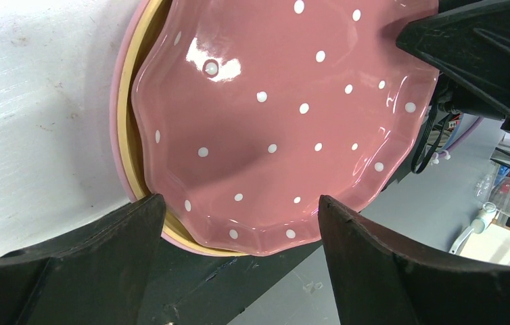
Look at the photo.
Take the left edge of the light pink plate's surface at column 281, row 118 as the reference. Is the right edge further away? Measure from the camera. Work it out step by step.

Normal (right, down, forward): (0.42, 0.43, -0.80)
Result: Yes.

